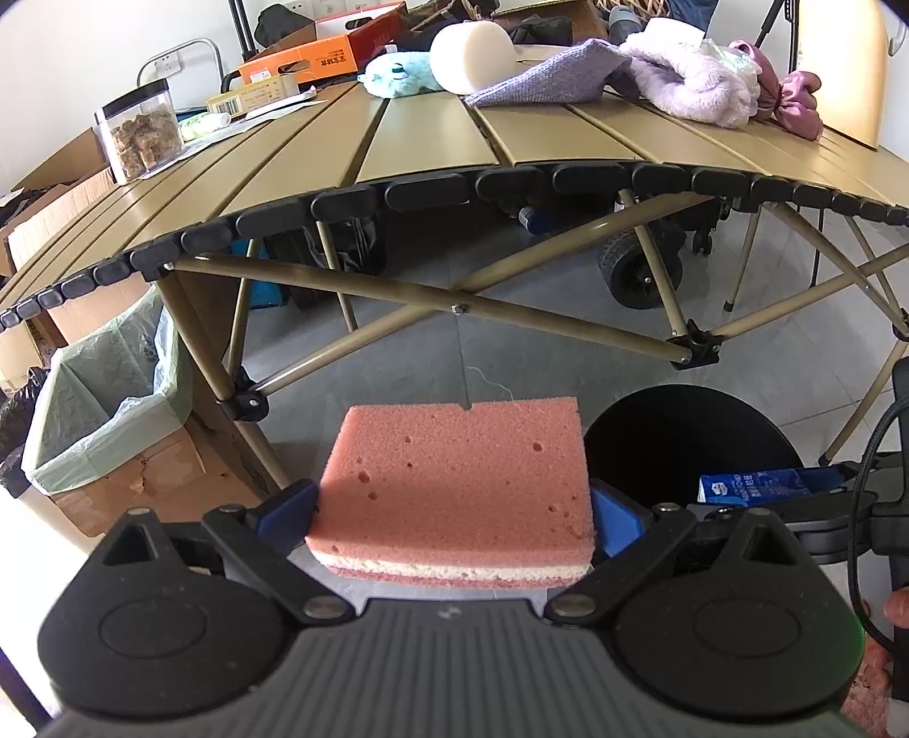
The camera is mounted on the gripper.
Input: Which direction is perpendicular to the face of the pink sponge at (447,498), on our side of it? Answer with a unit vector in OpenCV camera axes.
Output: (-0.14, -0.71, -0.69)
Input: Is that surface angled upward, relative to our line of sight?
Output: Yes
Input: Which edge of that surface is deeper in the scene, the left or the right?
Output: Left
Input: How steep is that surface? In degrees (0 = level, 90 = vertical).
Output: 3°
